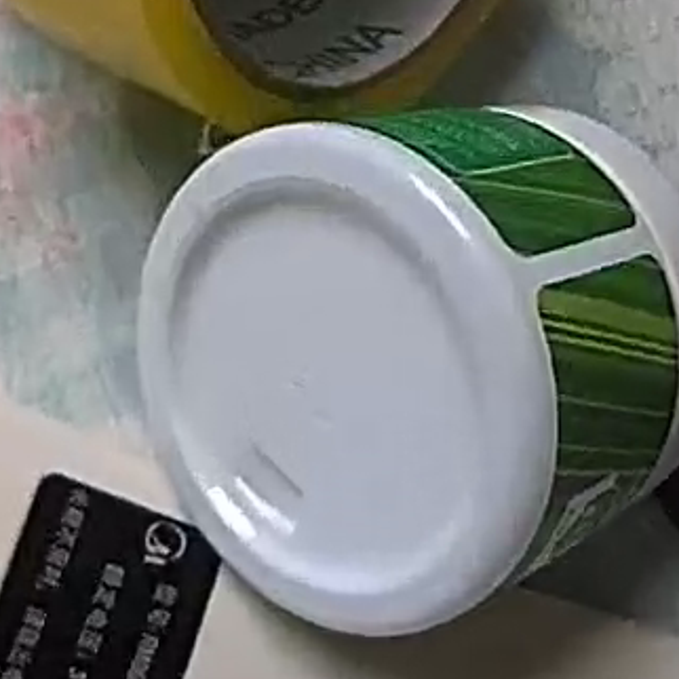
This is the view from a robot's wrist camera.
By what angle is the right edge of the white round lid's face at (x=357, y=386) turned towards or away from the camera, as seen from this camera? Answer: towards by 43°
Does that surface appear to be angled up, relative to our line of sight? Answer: no
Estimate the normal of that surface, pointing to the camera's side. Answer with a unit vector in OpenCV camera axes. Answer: (-0.67, 0.24, -0.71)
